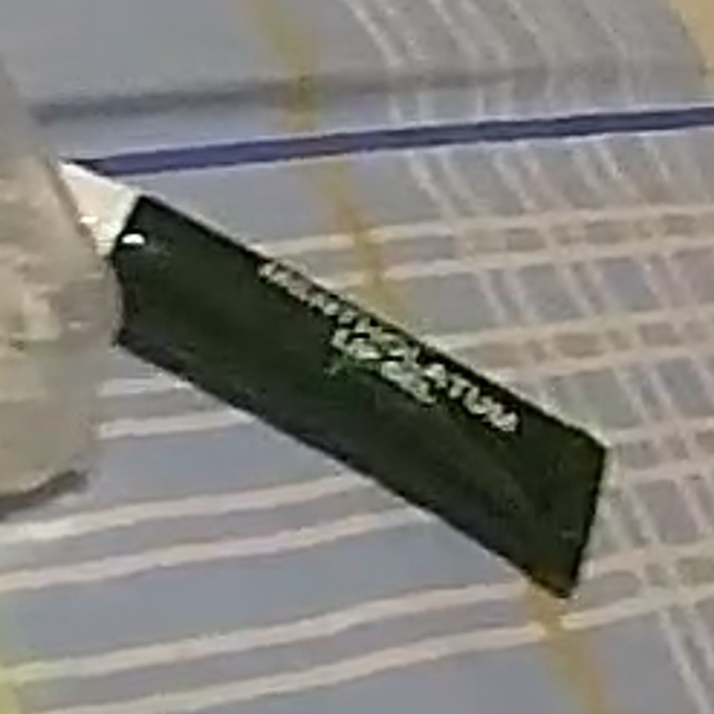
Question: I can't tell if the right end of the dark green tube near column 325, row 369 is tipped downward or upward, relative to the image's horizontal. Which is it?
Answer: downward

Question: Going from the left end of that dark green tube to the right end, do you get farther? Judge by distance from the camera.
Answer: yes

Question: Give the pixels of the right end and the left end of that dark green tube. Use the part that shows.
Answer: column 605, row 540 and column 39, row 205

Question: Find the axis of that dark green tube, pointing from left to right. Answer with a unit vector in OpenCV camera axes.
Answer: x=0.85, y=0.50, z=0.15

